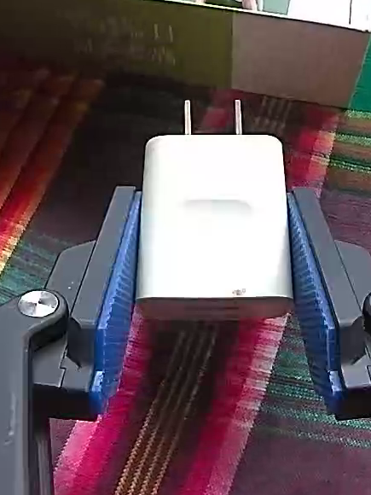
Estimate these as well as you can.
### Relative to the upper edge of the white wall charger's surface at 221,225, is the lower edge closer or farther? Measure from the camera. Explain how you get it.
Normal (right, down, forward): [-0.05, -0.35, -0.93]
Result: closer

